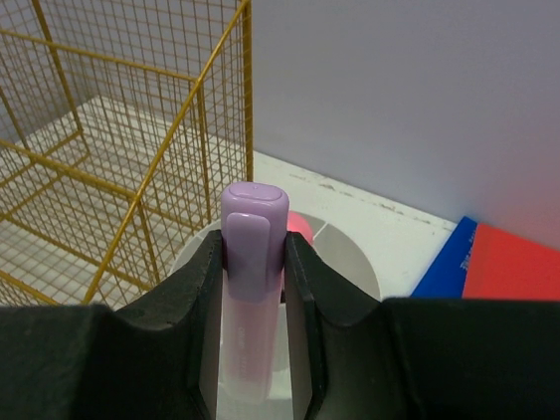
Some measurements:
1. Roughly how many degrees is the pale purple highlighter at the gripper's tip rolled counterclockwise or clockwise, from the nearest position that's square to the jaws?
4 degrees CW.
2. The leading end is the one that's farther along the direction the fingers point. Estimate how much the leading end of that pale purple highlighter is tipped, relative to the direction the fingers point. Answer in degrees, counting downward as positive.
-73
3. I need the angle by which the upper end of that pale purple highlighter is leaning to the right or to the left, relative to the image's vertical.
4 degrees right.
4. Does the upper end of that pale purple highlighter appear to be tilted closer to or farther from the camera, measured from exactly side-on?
Closer.
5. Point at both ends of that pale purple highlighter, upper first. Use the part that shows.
(258, 182) and (243, 401)
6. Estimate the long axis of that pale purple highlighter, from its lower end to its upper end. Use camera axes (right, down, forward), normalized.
x=0.09, y=-0.82, z=-0.57
